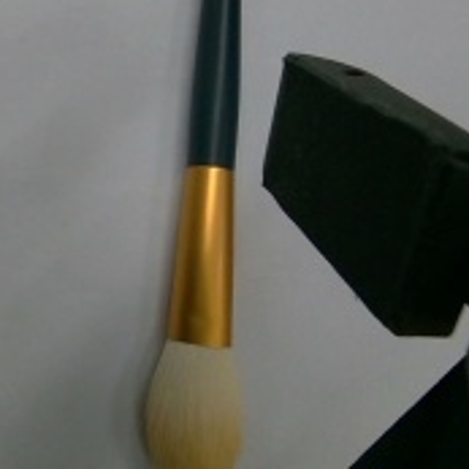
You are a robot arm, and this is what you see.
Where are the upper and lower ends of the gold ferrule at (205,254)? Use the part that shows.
(209,166) and (200,345)
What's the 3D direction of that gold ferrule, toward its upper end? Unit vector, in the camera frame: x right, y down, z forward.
(0.06, -0.99, 0.08)
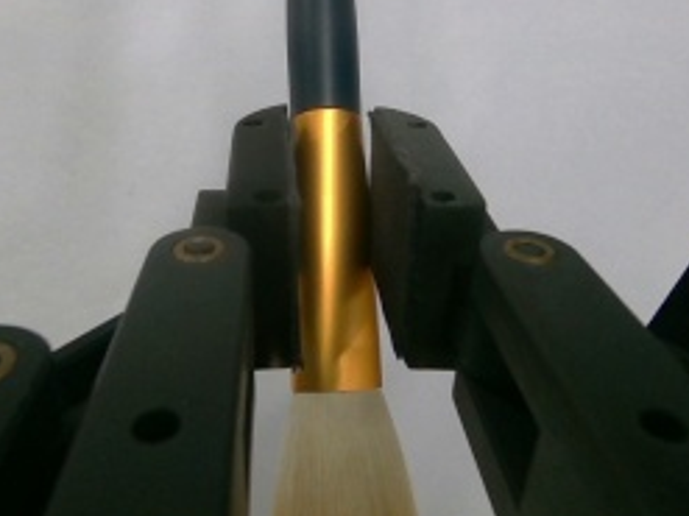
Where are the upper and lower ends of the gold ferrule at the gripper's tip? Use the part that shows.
(330,109) and (343,390)
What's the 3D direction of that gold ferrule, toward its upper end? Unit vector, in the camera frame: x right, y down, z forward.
(-0.05, -0.99, 0.16)
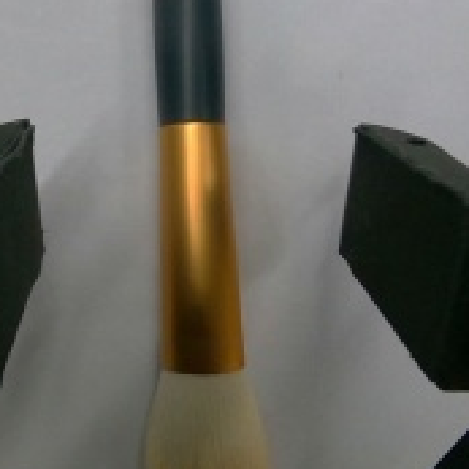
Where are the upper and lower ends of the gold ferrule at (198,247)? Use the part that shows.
(192,124) and (204,372)
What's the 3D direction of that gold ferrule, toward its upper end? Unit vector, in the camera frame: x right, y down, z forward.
(-0.05, -1.00, -0.03)
